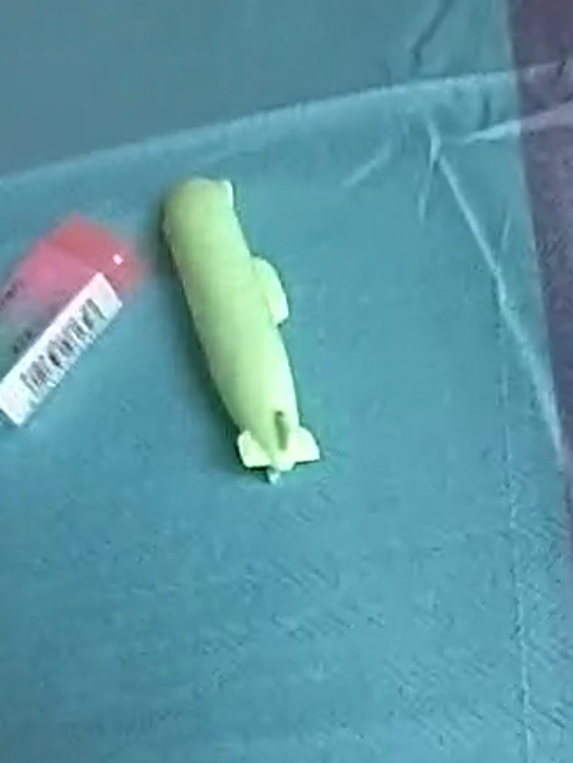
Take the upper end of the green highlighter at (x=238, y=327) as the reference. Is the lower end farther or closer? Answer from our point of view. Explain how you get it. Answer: Ends: lower (x=288, y=475); upper (x=190, y=178)
Axis, upper to lower (right, down, forward): x=0.27, y=0.76, z=-0.58
Result: Closer.
